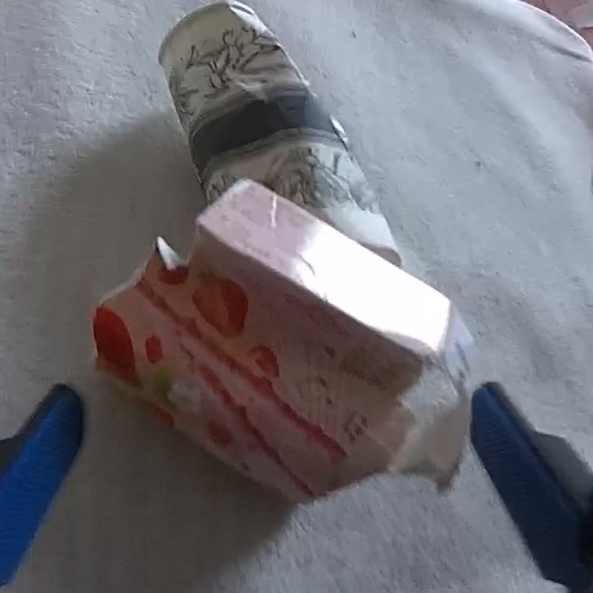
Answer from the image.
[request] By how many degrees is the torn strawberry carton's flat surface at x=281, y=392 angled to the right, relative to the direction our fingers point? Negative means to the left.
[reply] -1
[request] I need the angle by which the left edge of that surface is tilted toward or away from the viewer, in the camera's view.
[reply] 0°
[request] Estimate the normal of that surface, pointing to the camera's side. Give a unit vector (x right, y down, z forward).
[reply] x=0.04, y=0.04, z=-1.00
